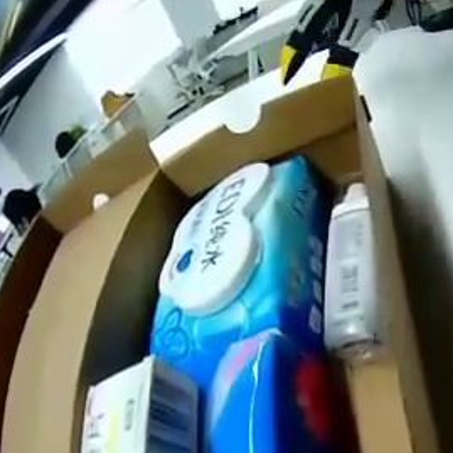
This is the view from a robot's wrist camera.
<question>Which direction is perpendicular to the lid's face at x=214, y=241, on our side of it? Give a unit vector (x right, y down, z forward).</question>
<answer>(-0.56, -0.67, -0.49)</answer>
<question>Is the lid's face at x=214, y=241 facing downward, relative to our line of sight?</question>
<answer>no</answer>
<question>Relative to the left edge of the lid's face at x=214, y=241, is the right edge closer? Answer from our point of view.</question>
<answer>yes</answer>
